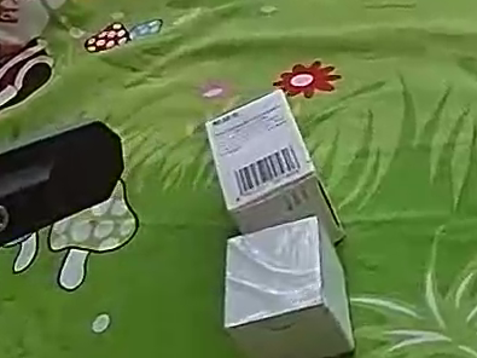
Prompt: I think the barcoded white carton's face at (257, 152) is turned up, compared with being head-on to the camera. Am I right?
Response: yes

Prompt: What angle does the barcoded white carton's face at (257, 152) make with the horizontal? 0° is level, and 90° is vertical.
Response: 1°

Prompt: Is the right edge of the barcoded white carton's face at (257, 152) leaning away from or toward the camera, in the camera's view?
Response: toward the camera

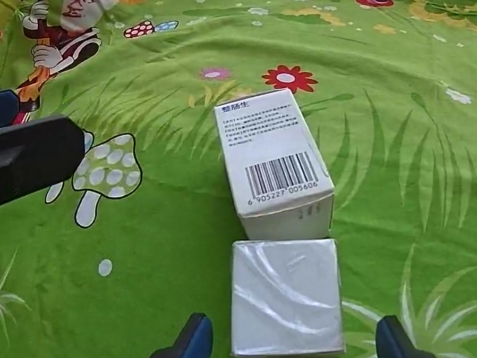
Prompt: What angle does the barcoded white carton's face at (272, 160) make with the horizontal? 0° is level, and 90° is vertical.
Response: 1°

